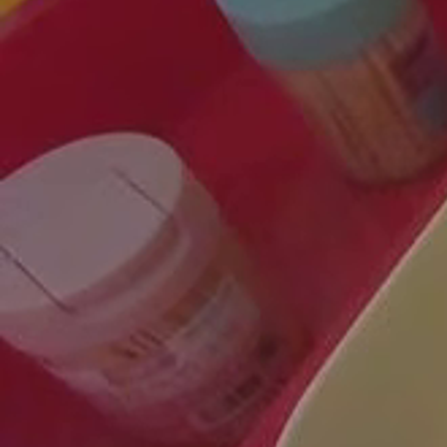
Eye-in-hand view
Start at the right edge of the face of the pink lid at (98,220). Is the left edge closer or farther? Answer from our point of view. farther
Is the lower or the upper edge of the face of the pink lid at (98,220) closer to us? lower
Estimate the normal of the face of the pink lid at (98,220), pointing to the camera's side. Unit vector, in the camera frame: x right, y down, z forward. x=-0.40, y=-0.56, z=-0.73
